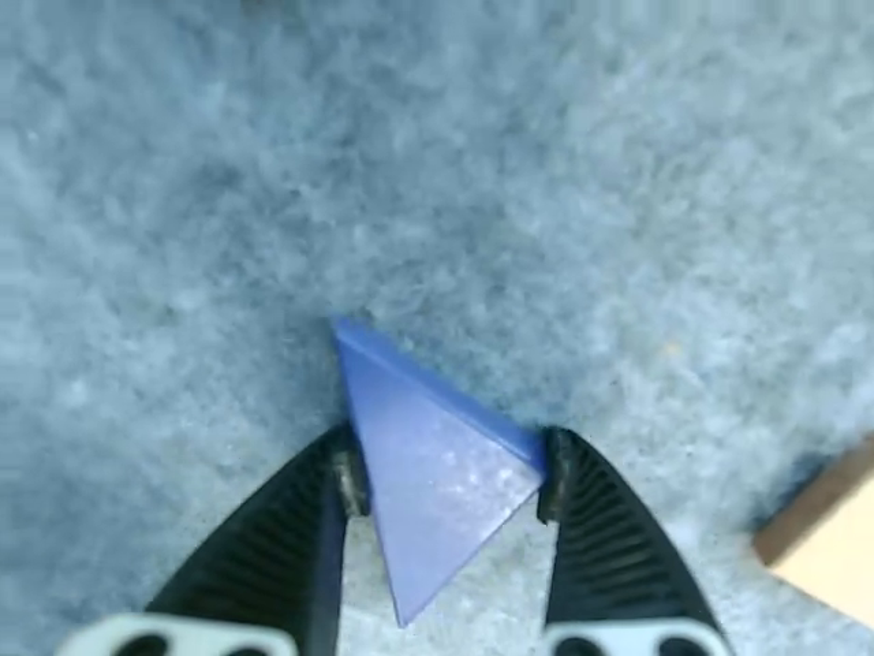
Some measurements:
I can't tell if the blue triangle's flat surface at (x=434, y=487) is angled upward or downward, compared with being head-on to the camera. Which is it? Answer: Downward.
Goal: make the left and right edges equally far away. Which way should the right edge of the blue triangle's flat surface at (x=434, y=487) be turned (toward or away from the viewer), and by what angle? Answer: Turn it away from the viewer by 2°.
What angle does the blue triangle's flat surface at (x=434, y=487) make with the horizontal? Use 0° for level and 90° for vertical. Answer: 5°.
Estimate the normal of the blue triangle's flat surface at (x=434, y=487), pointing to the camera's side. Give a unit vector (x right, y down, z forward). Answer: (-0.03, 0.30, -0.95)
